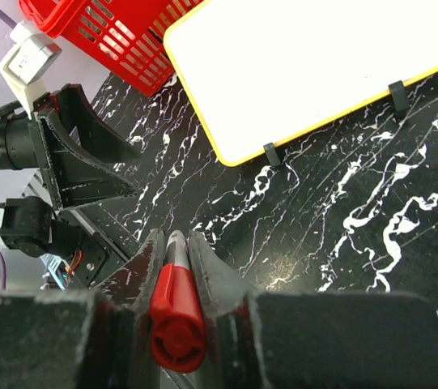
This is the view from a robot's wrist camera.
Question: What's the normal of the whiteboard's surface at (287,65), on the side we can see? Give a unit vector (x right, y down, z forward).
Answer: (-0.27, 0.24, -0.93)

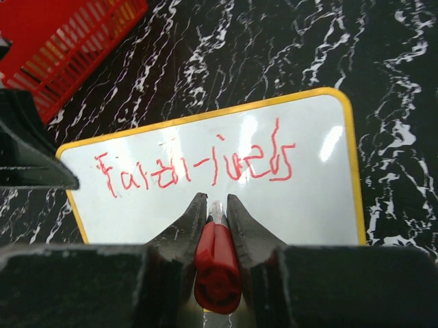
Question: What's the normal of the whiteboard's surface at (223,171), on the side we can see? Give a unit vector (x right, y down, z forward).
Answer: (-0.25, 0.21, -0.95)

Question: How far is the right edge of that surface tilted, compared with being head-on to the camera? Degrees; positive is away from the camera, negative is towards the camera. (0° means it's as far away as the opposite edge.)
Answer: -14

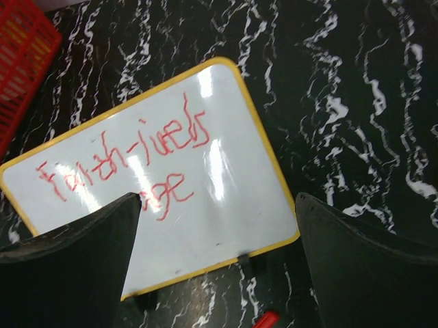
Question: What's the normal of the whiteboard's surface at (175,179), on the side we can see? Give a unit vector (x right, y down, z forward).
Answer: (-0.07, 0.27, -0.96)

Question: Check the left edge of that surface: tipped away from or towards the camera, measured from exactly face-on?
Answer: away

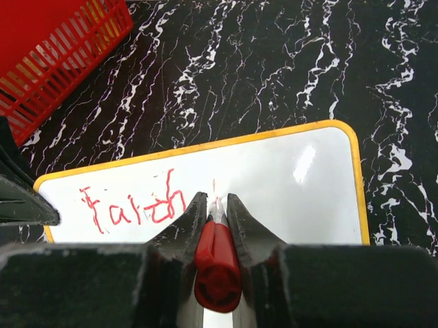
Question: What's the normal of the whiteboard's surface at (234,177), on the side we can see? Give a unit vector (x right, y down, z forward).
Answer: (-0.16, 0.17, -0.97)

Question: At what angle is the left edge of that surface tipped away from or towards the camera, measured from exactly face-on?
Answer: 6° away

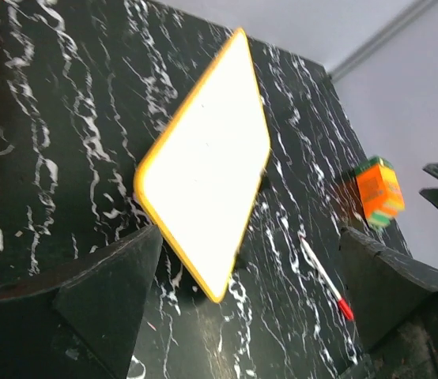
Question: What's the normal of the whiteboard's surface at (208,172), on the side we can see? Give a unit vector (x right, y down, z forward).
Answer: (0.91, 0.03, -0.42)

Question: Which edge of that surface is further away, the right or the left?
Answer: right

